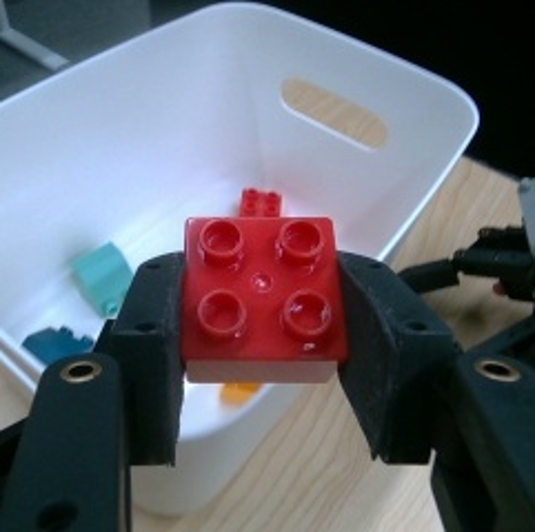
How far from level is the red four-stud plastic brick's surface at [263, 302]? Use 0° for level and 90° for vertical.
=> 11 degrees
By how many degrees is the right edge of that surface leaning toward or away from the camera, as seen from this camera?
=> Away by 8 degrees
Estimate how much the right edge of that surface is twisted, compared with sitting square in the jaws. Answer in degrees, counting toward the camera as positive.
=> -2
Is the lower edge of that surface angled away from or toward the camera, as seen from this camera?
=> Toward
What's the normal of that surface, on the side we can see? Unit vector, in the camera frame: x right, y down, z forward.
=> (0.13, -0.46, -0.88)
